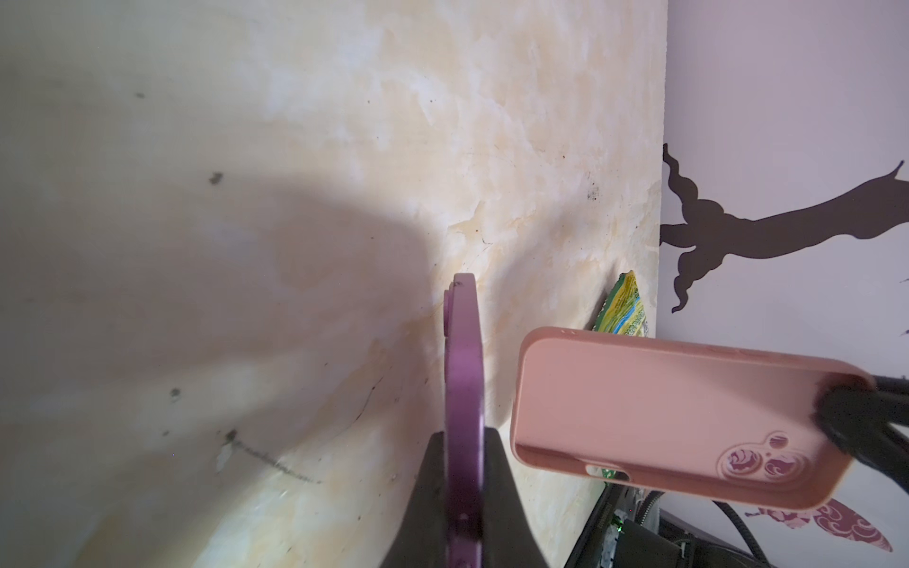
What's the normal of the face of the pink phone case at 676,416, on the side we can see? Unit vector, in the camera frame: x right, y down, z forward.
x=-0.16, y=0.39, z=-0.91

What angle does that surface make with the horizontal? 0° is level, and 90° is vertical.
57 degrees

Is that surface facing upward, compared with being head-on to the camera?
No

